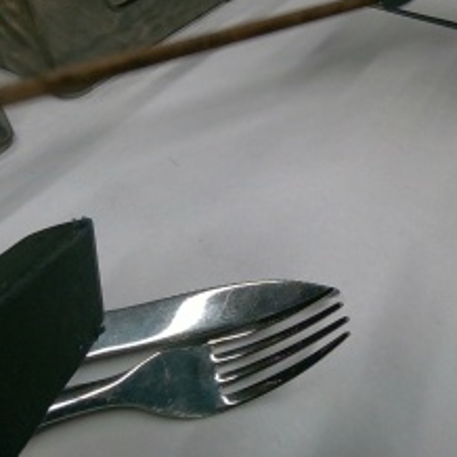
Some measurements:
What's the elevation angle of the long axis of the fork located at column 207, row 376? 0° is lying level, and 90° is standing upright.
3 degrees
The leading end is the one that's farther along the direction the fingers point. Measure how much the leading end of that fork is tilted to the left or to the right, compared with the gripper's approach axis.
To the right by 73 degrees
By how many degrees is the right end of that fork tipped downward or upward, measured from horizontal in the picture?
Upward by 12 degrees
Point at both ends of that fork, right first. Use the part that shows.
column 353, row 345 and column 40, row 410
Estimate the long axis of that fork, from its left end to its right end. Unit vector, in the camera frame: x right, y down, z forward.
(0.98, -0.12, 0.15)
